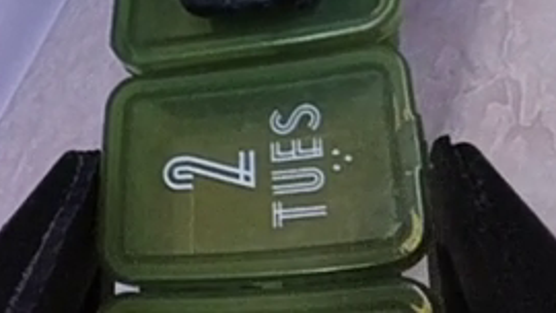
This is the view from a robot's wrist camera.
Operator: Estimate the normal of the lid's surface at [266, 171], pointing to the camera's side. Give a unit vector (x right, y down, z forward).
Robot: (-0.21, -0.15, -0.97)
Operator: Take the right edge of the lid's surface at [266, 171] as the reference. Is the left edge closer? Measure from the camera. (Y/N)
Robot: N
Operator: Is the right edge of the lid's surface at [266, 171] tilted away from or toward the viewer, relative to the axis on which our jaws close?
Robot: toward
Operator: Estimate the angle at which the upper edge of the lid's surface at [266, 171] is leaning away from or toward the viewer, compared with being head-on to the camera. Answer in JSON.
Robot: {"direction": "away", "degrees": 8}
